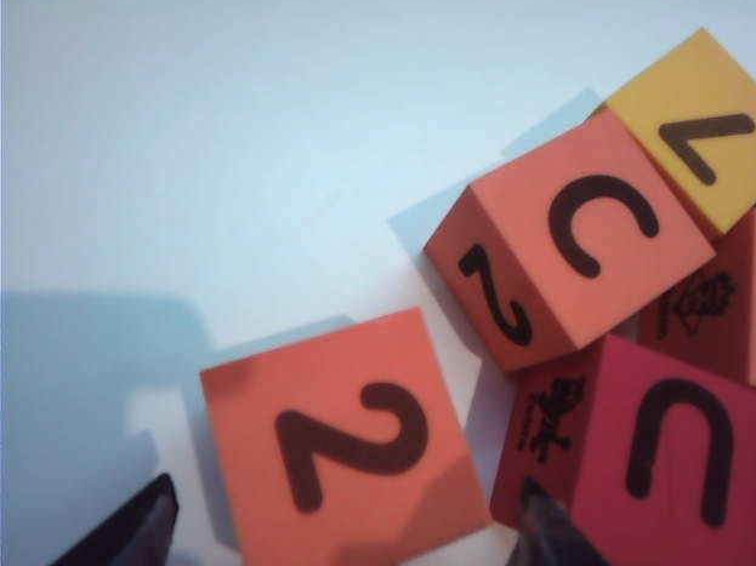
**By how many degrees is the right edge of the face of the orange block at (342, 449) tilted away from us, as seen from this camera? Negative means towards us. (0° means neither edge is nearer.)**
5

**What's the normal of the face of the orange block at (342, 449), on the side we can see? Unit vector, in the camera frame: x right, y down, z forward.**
x=0.15, y=-0.26, z=-0.95

